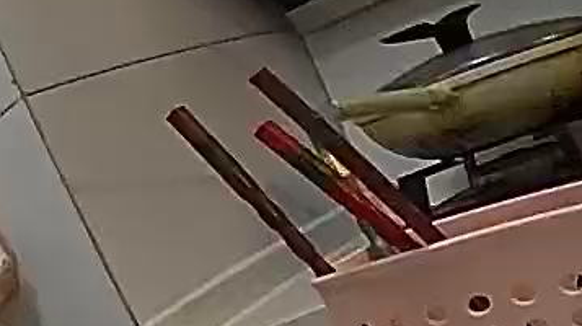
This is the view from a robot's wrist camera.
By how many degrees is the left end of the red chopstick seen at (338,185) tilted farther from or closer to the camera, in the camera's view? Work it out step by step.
Ends: left (260,123); right (416,250)
Axis, right to left (right, down, forward): (-0.74, -0.65, 0.16)
Result: farther from the camera by 6 degrees
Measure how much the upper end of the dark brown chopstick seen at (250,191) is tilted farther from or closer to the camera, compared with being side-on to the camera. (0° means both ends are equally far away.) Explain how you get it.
Ends: upper (171,109); lower (329,275)
Axis, lower to upper (right, down, forward): (-0.66, -0.75, 0.09)
Result: farther from the camera by 6 degrees
